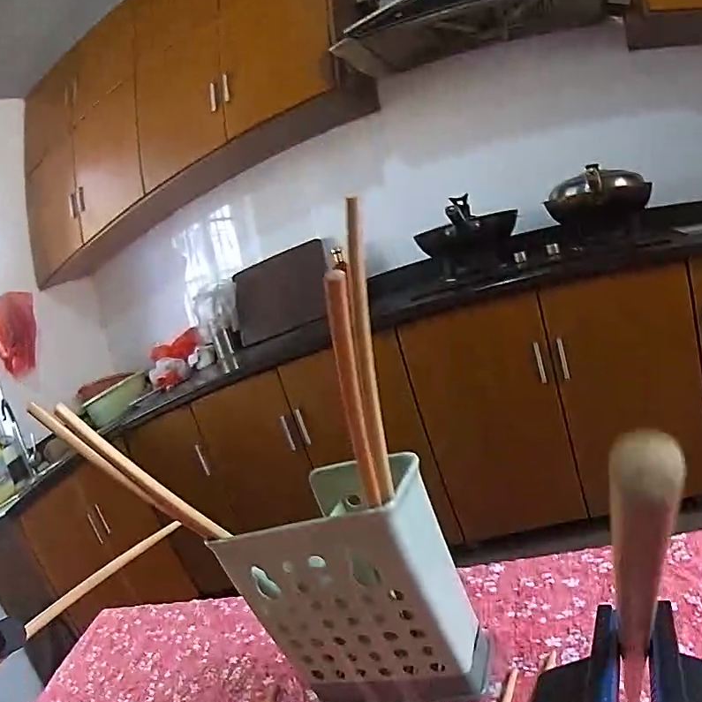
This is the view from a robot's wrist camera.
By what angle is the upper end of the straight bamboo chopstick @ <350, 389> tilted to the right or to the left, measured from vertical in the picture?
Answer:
9 deg to the left
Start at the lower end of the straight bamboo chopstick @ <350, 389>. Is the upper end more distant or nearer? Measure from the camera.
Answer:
Nearer
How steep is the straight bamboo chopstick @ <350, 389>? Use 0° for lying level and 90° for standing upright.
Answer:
62 deg
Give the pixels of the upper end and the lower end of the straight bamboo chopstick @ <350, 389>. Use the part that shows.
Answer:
<335, 270> and <373, 507>
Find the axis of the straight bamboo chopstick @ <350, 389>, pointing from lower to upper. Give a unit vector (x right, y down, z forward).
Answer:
(-0.13, -0.83, -0.54)
